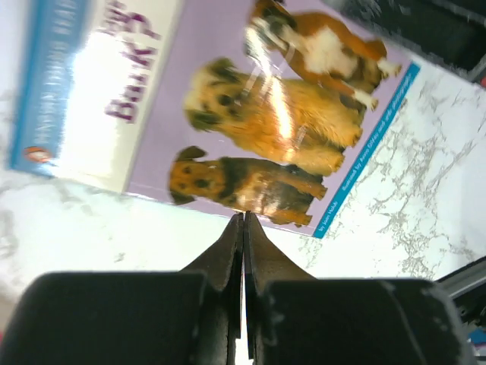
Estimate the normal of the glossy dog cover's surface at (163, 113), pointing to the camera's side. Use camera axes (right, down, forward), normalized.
x=0.24, y=0.38, z=-0.89
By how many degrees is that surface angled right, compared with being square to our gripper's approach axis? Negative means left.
17
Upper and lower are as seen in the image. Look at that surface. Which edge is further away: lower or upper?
The lower edge.
